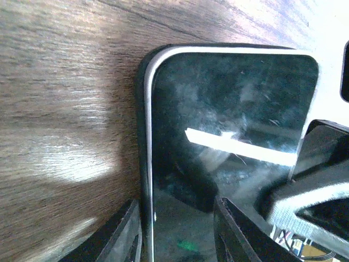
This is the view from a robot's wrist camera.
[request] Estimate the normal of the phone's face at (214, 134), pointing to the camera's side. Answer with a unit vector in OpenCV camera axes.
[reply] x=0.30, y=0.37, z=-0.88
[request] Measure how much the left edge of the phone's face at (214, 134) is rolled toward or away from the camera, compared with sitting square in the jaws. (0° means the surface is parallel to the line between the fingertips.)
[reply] 18 deg toward the camera
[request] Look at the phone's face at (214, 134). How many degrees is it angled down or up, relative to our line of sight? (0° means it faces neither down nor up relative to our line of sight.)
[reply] 26 deg down
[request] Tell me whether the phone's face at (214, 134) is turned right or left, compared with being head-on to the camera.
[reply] right
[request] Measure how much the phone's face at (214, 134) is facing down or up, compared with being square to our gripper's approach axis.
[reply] 1 deg up
